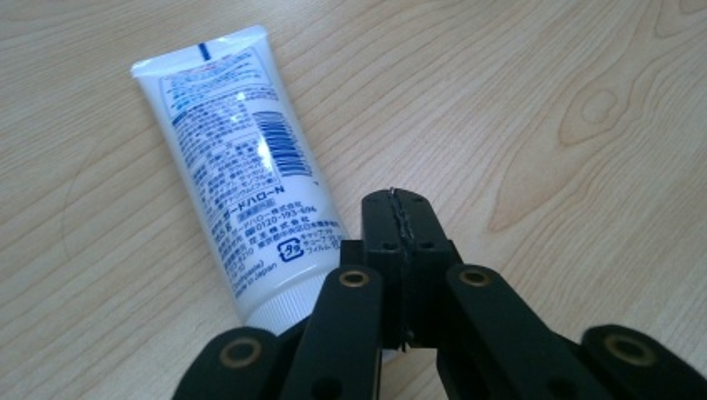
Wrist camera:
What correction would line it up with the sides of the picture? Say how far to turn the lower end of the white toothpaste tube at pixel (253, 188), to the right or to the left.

turn it 23° left

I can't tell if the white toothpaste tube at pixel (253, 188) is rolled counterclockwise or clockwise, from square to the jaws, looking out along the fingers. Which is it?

CCW

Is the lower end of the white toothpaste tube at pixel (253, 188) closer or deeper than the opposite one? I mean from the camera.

closer

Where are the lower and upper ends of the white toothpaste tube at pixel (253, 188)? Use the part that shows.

(309, 318) and (191, 44)

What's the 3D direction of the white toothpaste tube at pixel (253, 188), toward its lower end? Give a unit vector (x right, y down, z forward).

(0.45, 0.81, -0.37)

